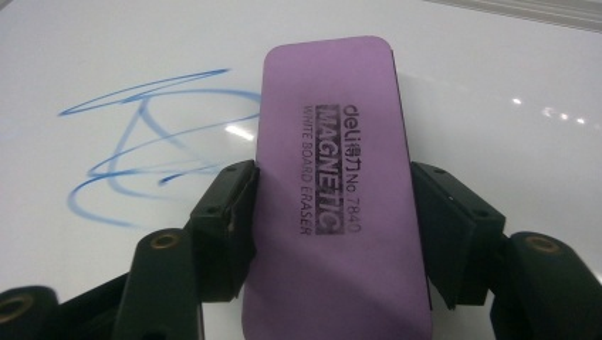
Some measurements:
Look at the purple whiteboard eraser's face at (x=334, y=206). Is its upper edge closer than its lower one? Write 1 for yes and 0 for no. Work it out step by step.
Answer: Normal (right, down, forward): x=-0.14, y=-0.36, z=-0.92
Result: 0
